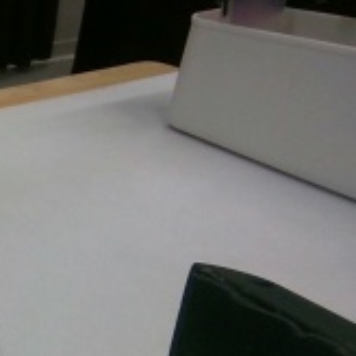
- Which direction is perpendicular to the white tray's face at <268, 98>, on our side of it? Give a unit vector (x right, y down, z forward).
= x=-0.58, y=0.26, z=-0.77
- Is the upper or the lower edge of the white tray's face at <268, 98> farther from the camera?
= The lower edge.
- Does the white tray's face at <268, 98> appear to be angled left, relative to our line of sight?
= Yes.
